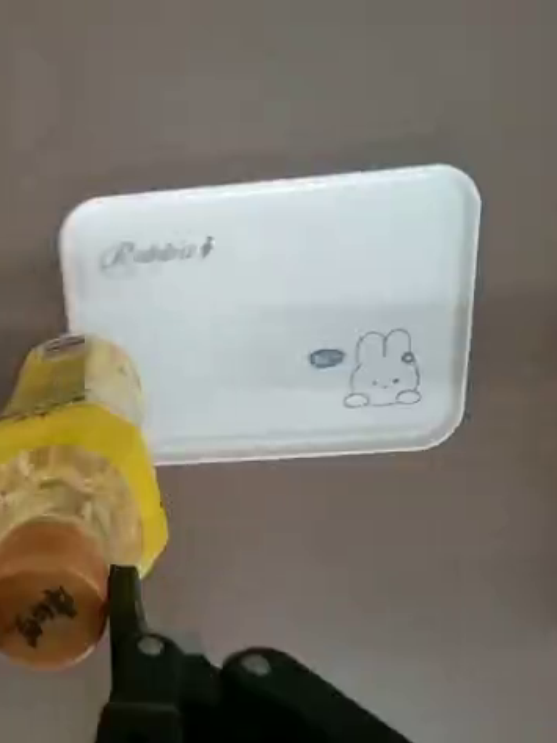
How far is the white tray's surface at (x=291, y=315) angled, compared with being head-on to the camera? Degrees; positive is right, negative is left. 14
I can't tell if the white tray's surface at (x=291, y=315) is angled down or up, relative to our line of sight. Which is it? down
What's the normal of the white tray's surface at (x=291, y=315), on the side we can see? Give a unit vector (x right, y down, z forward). (0.21, 0.29, -0.93)
